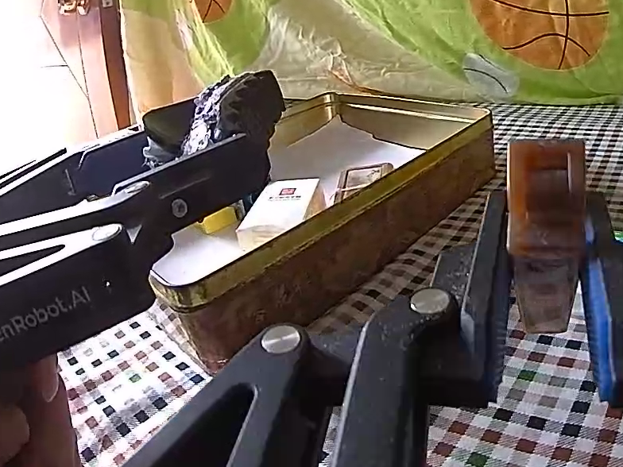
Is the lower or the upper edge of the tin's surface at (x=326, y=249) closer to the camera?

The upper edge

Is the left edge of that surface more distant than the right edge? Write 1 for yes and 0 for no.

0

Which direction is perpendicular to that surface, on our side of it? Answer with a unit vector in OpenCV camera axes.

x=0.64, y=0.21, z=-0.74

